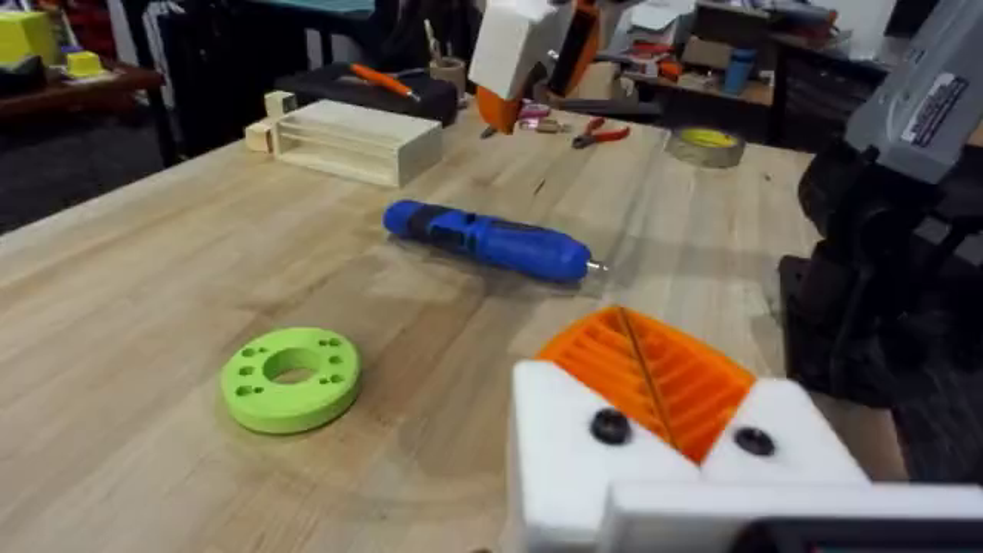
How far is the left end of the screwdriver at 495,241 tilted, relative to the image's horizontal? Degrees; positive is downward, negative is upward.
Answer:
-15
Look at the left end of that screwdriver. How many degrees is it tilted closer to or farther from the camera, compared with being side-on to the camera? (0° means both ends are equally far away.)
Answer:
22° farther.
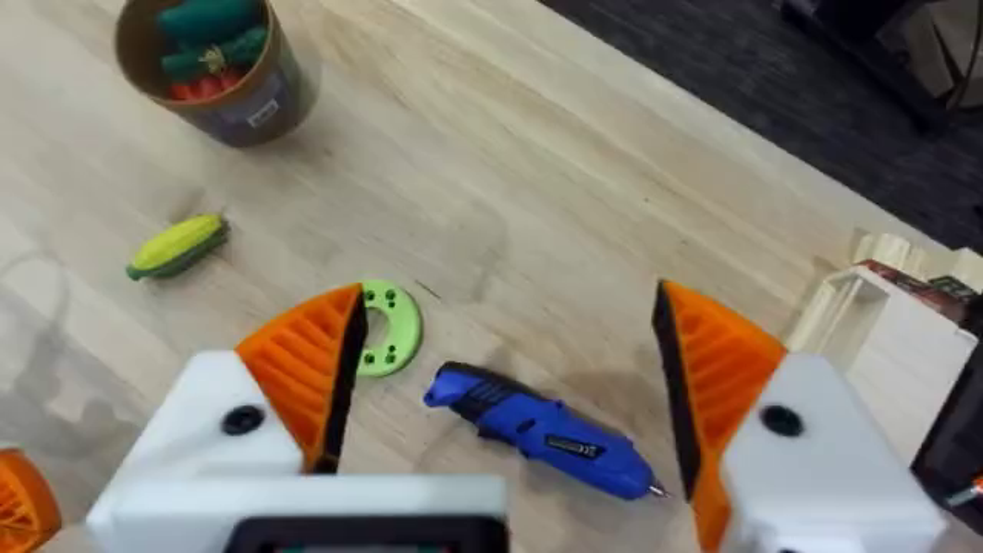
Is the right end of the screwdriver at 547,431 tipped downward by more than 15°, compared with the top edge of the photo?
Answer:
Yes.
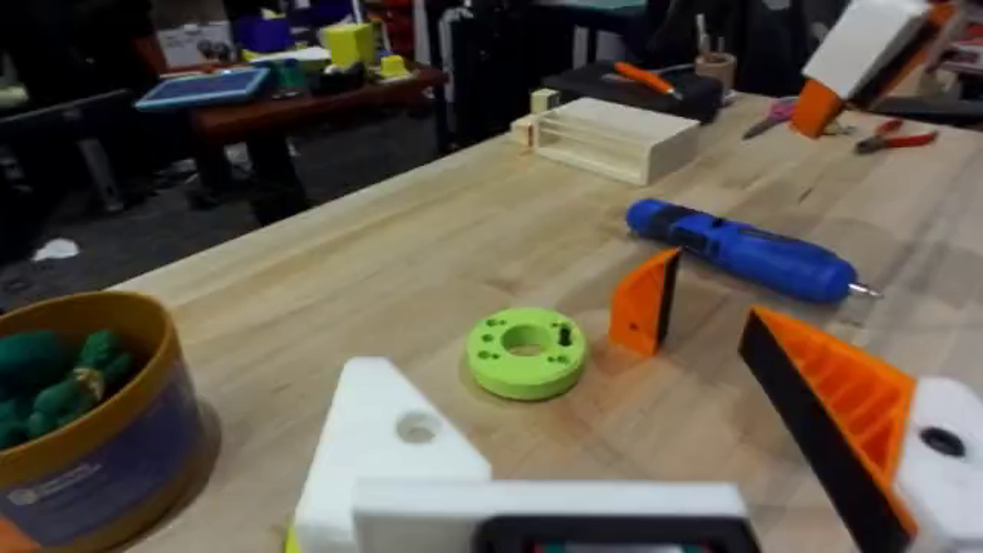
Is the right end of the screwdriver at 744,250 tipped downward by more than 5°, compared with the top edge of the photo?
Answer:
Yes.
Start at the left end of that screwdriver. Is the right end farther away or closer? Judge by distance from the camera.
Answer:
Closer.
